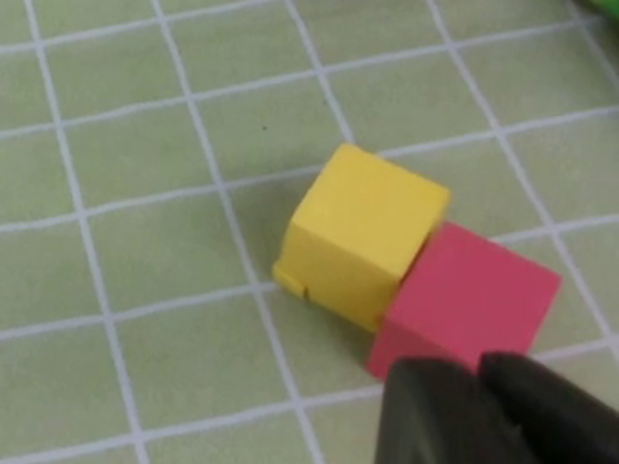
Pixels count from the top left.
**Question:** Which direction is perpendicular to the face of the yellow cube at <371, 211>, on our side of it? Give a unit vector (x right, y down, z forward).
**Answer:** [0.11, -0.53, -0.84]

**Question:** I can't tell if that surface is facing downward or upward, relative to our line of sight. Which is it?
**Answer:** Upward

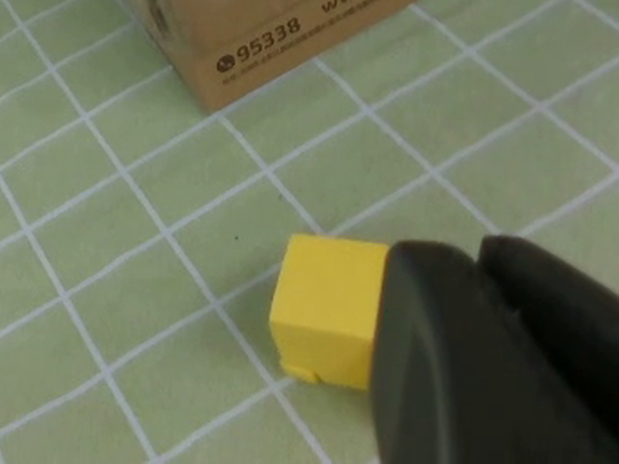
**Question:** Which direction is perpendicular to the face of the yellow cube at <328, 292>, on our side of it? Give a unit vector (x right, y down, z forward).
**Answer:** [-0.19, -0.54, -0.82]

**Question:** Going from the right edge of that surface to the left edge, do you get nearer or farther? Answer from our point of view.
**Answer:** Farther

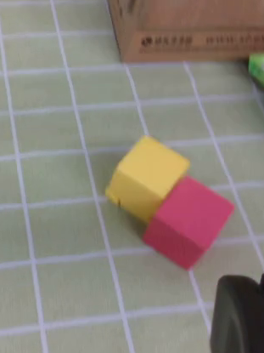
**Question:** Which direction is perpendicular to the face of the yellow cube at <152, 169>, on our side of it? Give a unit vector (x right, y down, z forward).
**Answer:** [0.18, -0.54, -0.82]

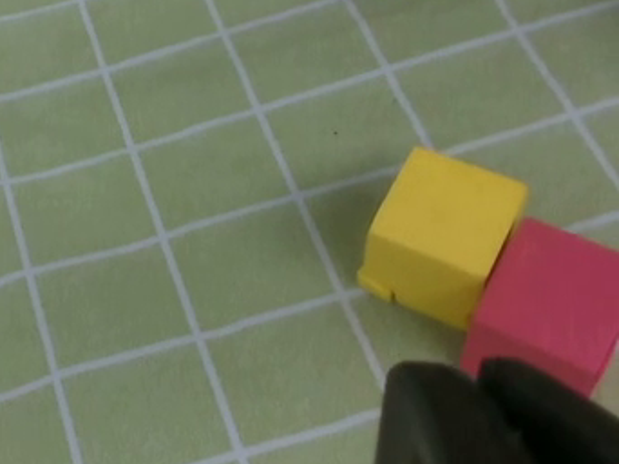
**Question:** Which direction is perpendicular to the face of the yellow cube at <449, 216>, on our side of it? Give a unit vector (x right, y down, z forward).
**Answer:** [0.00, -0.50, -0.86]

